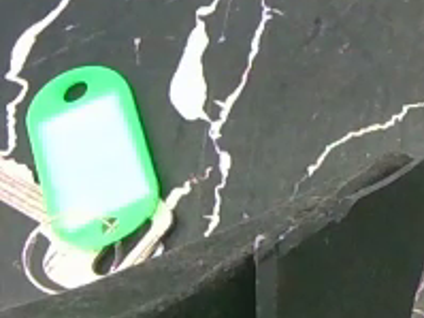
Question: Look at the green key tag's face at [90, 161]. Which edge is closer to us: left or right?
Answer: the right edge

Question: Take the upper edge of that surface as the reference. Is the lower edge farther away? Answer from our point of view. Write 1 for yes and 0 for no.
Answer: 0

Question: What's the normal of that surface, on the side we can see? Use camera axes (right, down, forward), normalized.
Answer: (-0.44, -0.40, -0.80)

